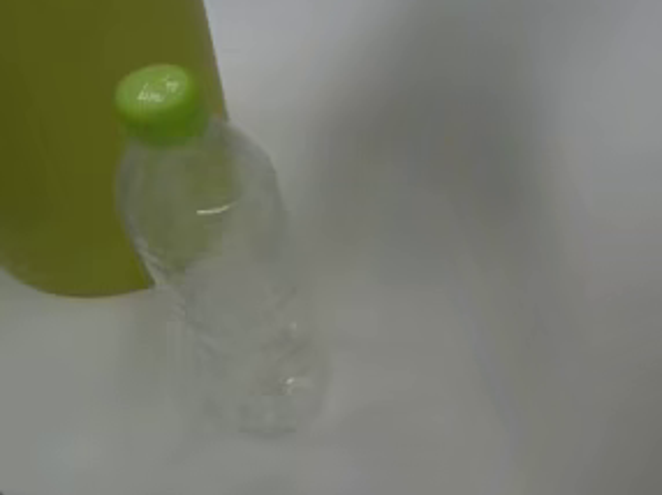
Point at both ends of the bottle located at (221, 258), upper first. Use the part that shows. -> (150, 66) and (286, 431)
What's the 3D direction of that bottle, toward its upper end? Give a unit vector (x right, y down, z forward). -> x=-0.13, y=-0.67, z=-0.73
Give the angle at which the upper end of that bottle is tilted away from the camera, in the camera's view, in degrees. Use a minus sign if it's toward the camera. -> -48
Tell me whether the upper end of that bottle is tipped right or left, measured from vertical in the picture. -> left
